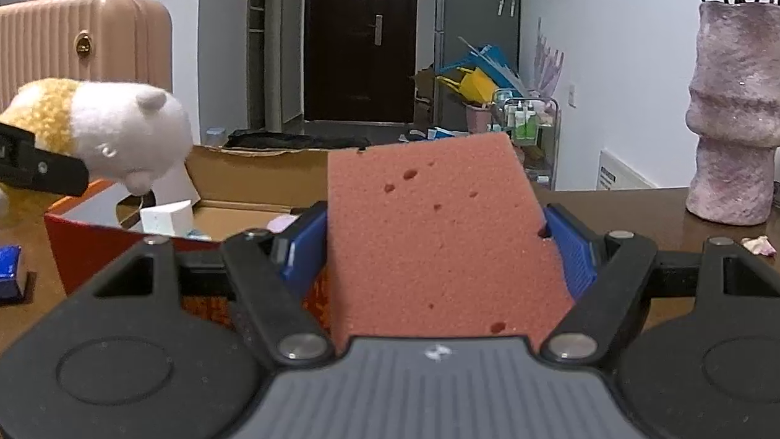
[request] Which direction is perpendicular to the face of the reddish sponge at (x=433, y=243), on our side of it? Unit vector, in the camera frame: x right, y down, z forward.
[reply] [-0.09, -0.59, -0.80]
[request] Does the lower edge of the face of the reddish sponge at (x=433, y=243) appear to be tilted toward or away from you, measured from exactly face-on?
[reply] Toward.
